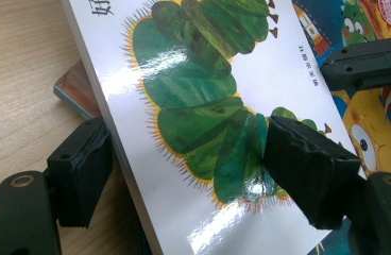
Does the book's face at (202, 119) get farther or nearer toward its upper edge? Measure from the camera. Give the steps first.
Normal (right, down, forward): (0.47, -0.18, -0.86)
Result: farther

